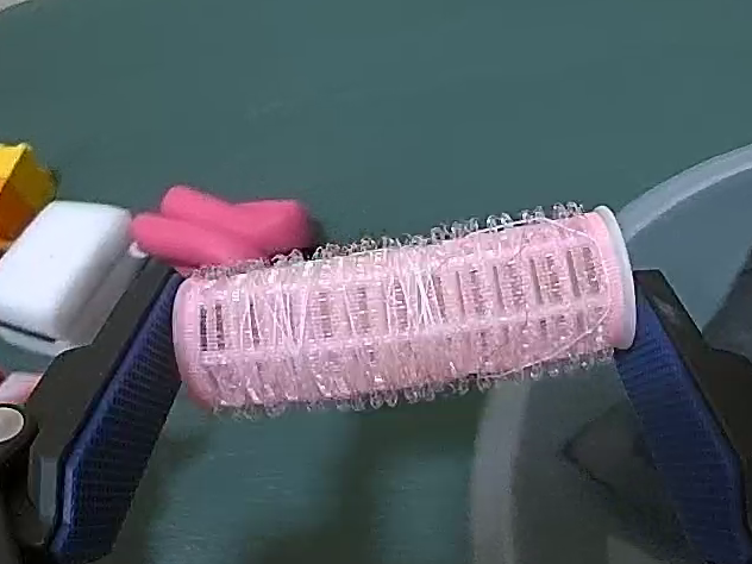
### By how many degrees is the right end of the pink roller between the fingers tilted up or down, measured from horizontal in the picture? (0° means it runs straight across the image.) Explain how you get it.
Ends: right (630, 269); left (176, 356)
Result: Up by 11 deg

